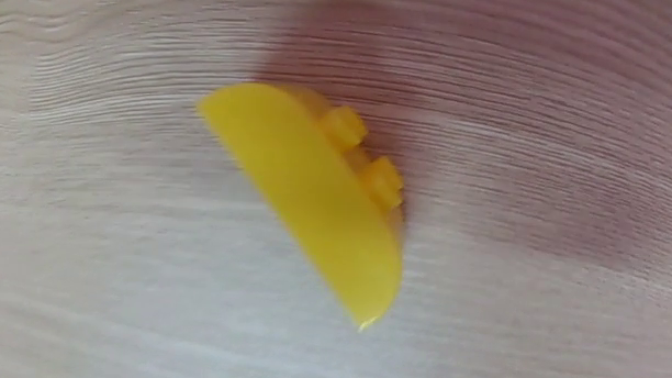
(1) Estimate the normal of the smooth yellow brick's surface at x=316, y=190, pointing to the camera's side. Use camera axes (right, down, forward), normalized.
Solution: x=-0.15, y=0.21, z=-0.97
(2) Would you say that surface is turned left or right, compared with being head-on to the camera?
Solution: Left.
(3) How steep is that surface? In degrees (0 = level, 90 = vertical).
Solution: 0 degrees.
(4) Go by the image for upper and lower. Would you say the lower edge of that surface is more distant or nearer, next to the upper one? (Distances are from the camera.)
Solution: More distant.
